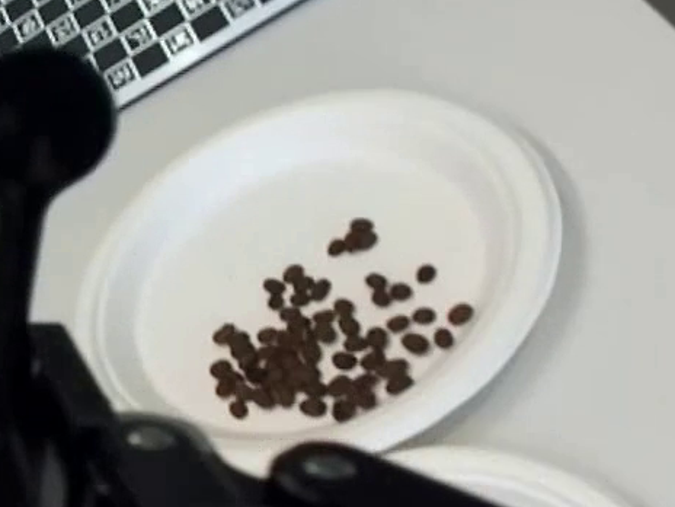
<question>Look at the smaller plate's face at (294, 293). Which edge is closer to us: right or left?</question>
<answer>right</answer>
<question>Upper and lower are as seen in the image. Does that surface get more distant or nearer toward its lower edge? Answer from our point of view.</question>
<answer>nearer</answer>
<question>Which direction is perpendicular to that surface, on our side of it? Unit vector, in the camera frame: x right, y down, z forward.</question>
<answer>[-0.32, -0.58, -0.75]</answer>
